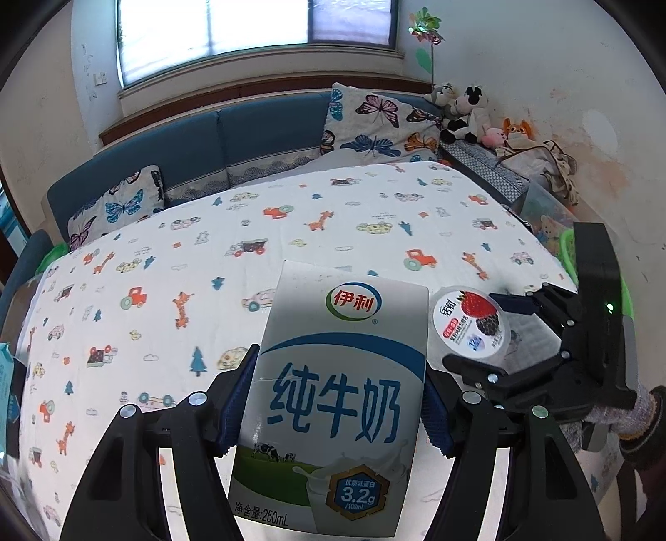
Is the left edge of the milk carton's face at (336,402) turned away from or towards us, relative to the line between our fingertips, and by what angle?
3° towards

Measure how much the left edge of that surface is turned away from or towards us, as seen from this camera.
5° towards

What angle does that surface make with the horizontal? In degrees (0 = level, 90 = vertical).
9°

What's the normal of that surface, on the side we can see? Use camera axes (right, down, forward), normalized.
[0.07, -0.55, -0.83]

